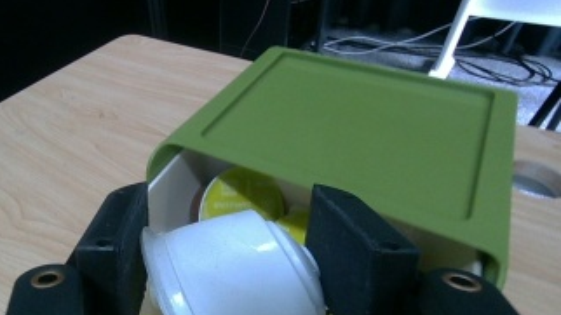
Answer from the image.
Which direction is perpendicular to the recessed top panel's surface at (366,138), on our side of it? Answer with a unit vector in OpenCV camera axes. [0.09, -0.80, -0.59]
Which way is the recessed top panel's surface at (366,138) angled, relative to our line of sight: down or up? up
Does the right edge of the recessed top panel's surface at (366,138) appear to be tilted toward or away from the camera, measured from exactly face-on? away
